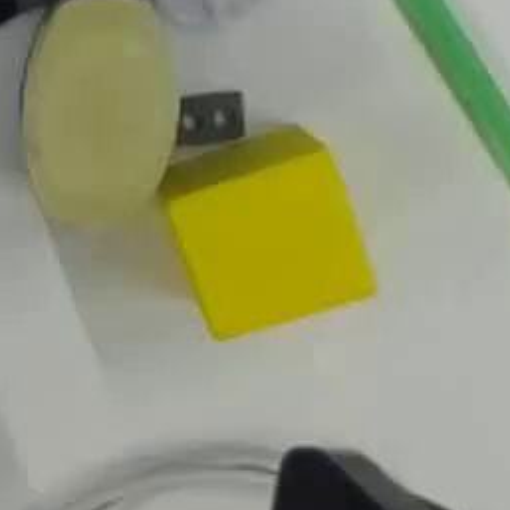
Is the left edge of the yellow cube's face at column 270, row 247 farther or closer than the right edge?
closer
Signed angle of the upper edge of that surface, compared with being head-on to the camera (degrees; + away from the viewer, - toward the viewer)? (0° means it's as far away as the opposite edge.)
-14
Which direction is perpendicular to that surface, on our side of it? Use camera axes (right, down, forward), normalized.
(0.16, 0.24, -0.96)
